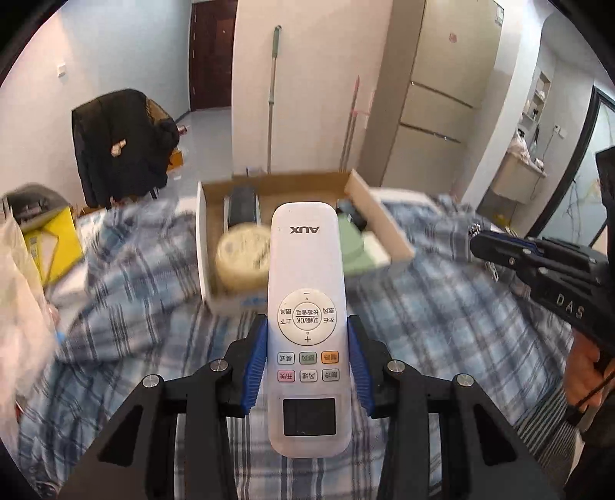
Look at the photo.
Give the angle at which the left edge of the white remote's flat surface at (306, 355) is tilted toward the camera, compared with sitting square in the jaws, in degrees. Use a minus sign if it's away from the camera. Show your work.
Normal (right, down, forward): x=0.00, y=-0.47, z=-0.88
Line between the fingertips: x=1.00, y=0.01, z=0.01
Result: -1
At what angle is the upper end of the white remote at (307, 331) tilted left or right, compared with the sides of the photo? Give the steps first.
Ends: upper (306, 202); lower (308, 457)
Result: 0 deg.
